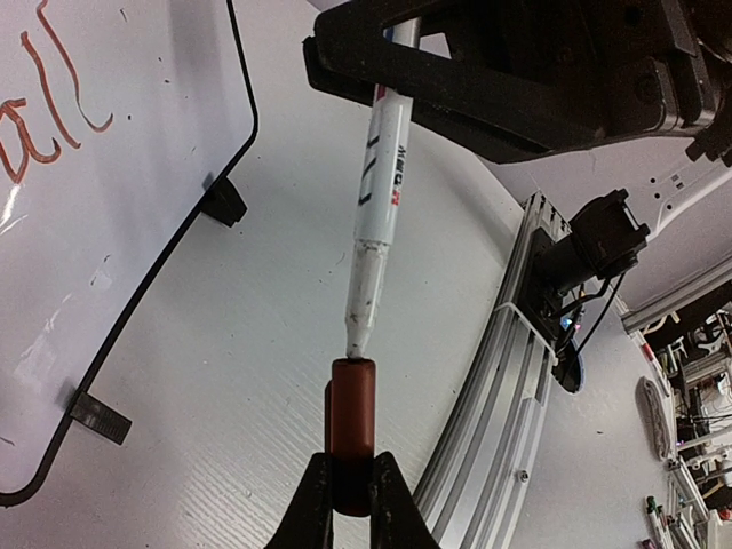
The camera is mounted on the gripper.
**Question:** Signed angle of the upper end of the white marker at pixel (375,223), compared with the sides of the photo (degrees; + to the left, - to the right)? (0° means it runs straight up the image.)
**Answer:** -8

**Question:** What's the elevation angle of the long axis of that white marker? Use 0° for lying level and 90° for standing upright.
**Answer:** 38°.

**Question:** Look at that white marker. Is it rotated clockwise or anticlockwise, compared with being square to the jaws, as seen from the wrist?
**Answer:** Clockwise.

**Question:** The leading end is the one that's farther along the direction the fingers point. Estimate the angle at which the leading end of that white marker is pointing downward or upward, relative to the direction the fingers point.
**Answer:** Up by 69°.

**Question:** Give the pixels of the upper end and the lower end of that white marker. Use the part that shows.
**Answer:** (394,88) and (355,358)

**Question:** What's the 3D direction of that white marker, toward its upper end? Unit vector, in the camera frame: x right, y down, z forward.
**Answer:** x=0.15, y=-0.98, z=-0.09

